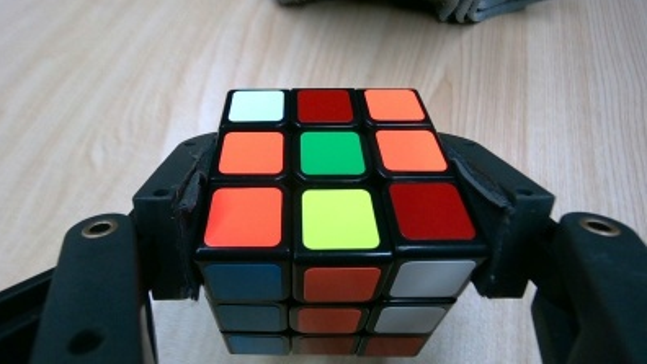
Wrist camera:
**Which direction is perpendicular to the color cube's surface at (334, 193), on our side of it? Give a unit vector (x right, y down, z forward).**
x=0.04, y=-0.63, z=-0.77

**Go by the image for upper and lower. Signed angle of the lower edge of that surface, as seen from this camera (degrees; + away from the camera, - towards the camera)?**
-37

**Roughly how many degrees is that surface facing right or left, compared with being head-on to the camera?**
5° right

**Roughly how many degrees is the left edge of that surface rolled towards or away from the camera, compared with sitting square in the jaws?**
0°

